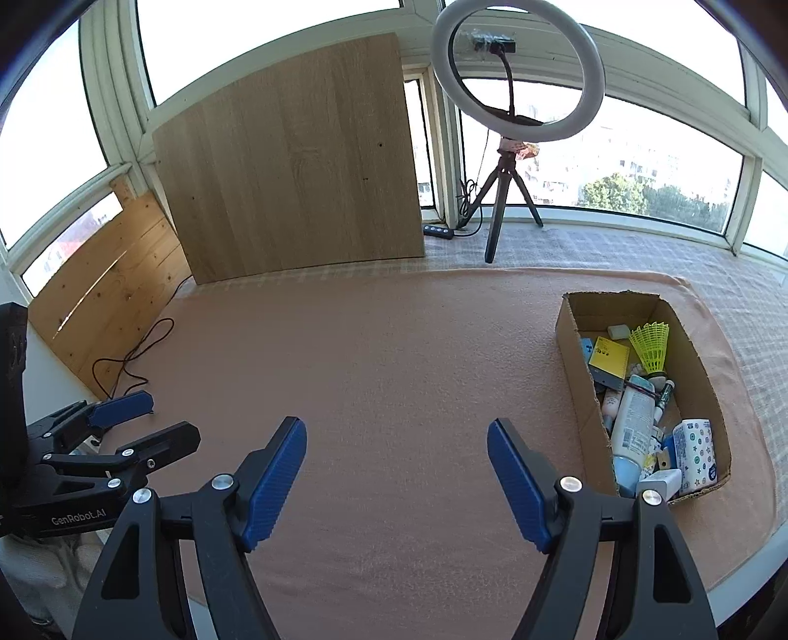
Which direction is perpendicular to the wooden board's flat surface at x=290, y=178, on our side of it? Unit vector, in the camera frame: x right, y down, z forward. (-0.14, 0.55, -0.82)
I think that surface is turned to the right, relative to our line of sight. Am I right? no
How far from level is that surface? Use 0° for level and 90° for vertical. 79°
